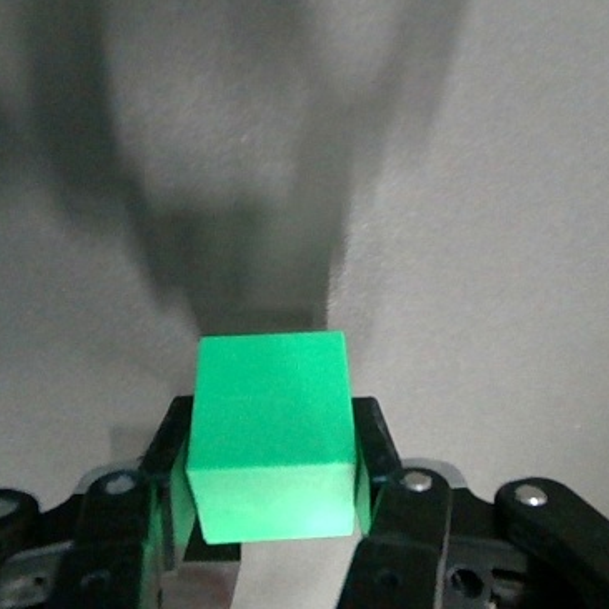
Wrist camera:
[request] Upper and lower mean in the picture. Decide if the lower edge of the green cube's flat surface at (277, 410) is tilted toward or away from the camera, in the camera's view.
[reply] Toward.
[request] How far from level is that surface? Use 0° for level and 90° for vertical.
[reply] 84 deg.
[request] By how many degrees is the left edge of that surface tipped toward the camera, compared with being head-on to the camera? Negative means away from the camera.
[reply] -4
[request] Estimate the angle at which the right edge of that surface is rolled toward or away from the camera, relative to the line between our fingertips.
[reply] 1 deg away.
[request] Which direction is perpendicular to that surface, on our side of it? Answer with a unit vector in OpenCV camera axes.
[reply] [-0.02, -0.63, -0.78]
